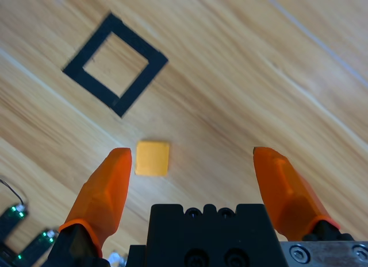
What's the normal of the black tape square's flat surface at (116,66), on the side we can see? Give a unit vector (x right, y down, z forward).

[0.05, -0.02, -1.00]

